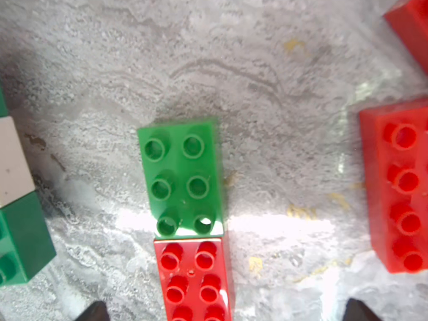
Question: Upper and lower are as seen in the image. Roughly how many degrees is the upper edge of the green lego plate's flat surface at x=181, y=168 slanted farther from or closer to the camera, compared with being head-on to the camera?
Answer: 17° closer

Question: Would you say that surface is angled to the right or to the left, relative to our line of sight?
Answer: Left

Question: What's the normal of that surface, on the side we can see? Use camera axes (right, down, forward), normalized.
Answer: [-0.14, 0.26, -0.95]

